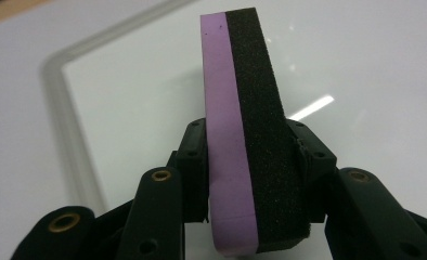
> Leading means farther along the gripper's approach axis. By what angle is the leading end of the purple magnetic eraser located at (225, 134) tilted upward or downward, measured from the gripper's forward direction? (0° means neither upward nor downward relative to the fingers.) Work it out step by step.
Ends: upper (212, 14); lower (239, 255)
Axis, lower to upper (right, down, forward): [-0.07, -0.89, 0.45]
Fingers: [0.04, -0.30, 0.95]
Result: up by 46 deg
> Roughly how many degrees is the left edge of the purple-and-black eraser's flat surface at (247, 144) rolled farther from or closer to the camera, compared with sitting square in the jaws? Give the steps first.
Normal (right, down, forward): [-0.11, -0.44, -0.89]
Line between the fingertips: [1.00, 0.00, -0.04]
Result: farther by 4 deg
